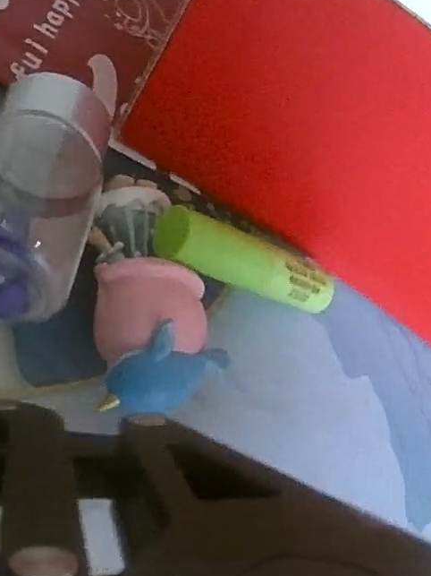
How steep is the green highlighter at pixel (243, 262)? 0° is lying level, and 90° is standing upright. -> 16°.
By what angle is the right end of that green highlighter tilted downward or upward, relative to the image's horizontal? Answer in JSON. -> {"direction": "down", "degrees": 22}
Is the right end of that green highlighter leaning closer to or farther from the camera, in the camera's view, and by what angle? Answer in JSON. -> {"direction": "farther", "degrees": 47}
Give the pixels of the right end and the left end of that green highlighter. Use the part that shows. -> (332, 300) and (153, 225)
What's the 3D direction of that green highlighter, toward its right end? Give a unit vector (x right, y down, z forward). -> (0.68, 0.24, 0.69)
